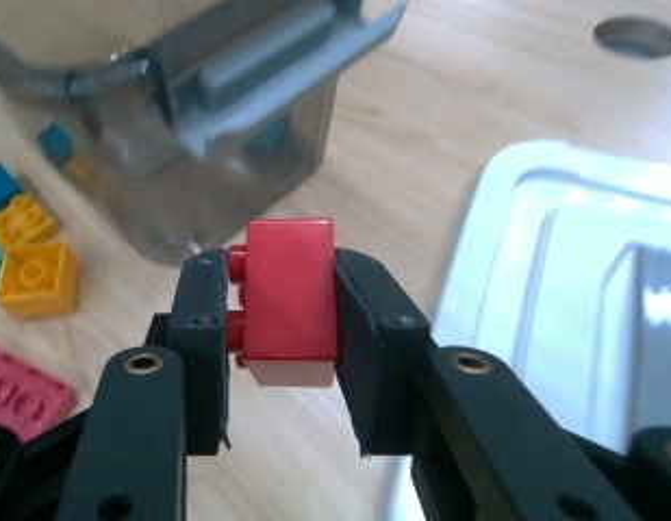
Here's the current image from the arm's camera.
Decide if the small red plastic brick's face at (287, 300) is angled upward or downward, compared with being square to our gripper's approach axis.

up

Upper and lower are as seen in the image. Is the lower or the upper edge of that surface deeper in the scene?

upper

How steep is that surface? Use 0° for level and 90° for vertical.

12 deg

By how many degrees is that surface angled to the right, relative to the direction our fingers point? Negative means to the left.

-5

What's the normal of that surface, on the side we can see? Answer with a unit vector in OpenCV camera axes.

x=0.13, y=-0.37, z=-0.92

